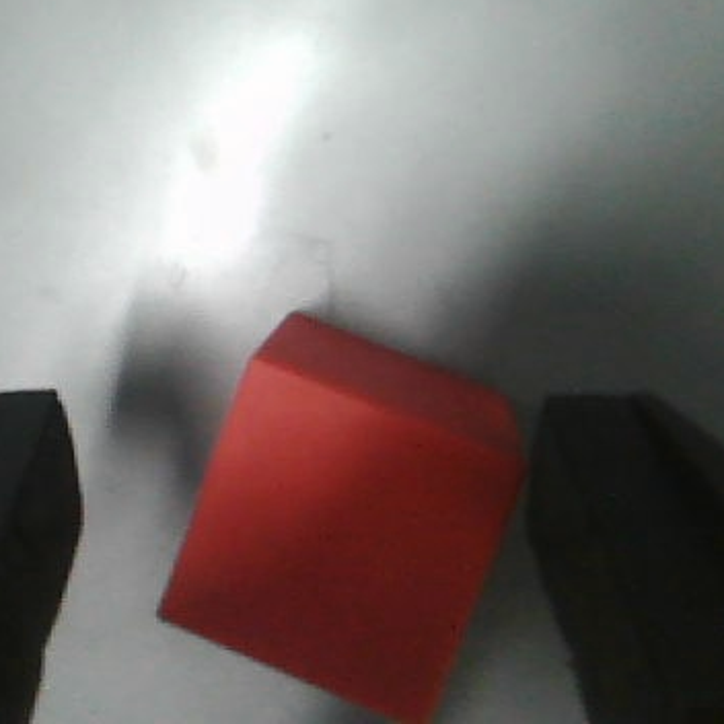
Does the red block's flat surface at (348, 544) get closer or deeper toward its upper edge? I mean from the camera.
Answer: Closer
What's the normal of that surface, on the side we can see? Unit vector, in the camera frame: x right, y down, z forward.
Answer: [-0.10, 0.14, -0.99]
